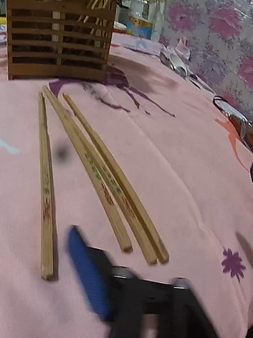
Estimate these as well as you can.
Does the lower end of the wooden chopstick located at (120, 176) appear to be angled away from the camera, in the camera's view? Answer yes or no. No.
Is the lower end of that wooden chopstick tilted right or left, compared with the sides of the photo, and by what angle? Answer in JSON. {"direction": "right", "degrees": 31}
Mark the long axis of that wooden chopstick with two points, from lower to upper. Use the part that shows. (164, 263) and (62, 94)
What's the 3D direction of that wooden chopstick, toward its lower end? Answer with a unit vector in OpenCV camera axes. x=0.49, y=0.70, z=-0.52
